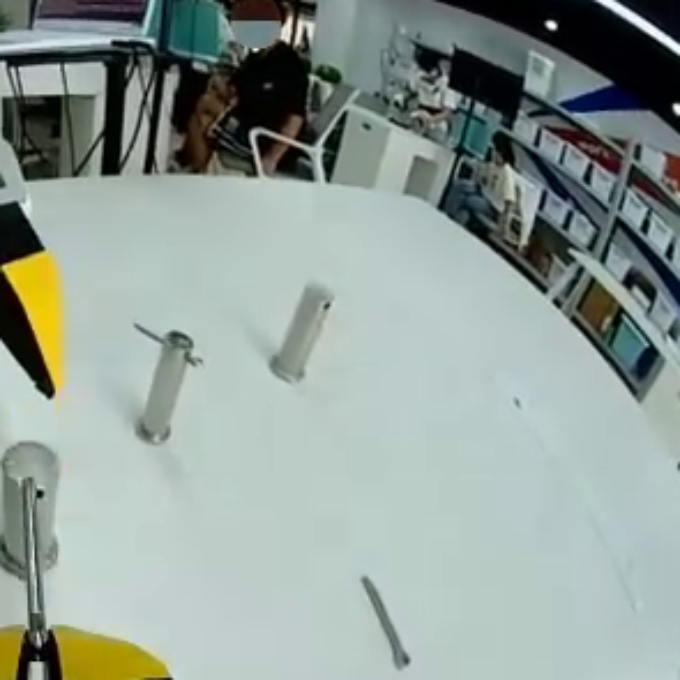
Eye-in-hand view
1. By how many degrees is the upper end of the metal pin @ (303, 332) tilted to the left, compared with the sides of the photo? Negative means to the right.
-22
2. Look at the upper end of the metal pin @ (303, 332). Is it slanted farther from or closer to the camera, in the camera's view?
closer
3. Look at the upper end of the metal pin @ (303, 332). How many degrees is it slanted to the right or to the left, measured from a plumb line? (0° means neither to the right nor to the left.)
0 degrees
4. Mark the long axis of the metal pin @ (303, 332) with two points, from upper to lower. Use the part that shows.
(321, 285) and (282, 379)
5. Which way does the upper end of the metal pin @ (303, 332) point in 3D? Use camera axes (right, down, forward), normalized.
(0.41, -0.80, -0.44)
